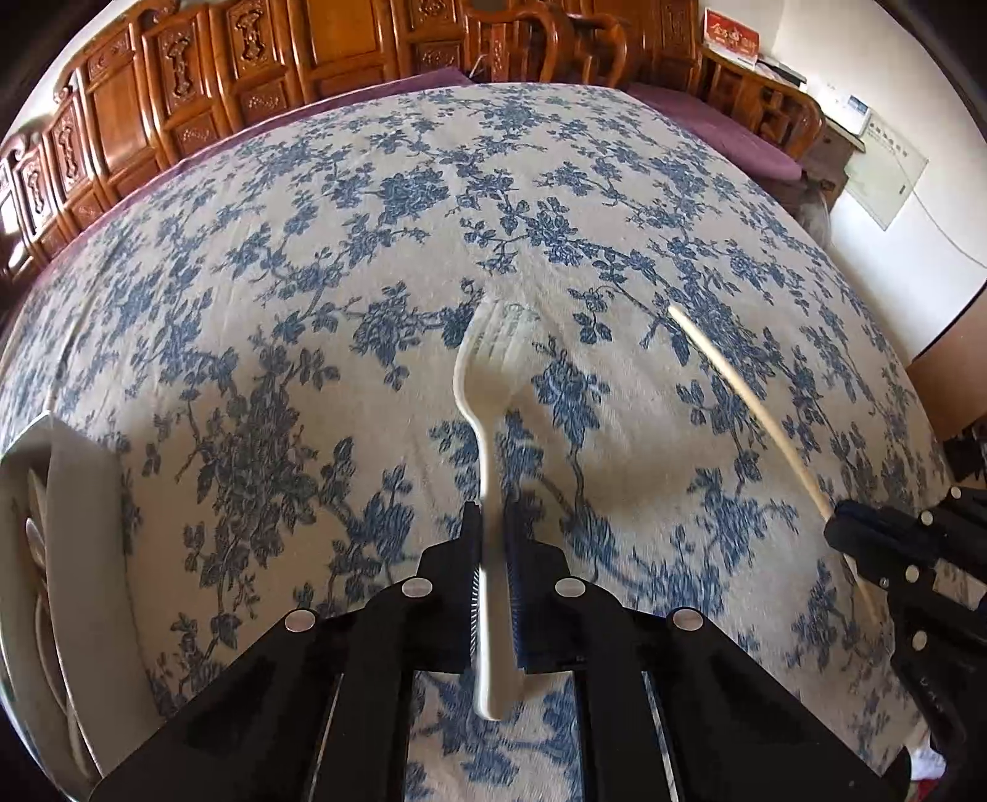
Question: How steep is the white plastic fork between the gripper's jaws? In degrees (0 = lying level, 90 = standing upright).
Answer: 4°

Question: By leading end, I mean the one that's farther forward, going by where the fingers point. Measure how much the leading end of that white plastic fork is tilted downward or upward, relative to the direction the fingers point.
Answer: 46° up

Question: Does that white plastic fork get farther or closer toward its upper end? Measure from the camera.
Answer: Farther

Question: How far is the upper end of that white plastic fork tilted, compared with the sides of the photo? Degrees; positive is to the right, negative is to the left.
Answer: -2

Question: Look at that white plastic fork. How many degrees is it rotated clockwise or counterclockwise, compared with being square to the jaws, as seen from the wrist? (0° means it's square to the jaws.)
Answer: 3° CCW

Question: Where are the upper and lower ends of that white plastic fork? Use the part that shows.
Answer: (482, 297) and (500, 719)

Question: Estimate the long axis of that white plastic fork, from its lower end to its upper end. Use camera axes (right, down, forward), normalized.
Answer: (-0.04, -0.85, 0.52)

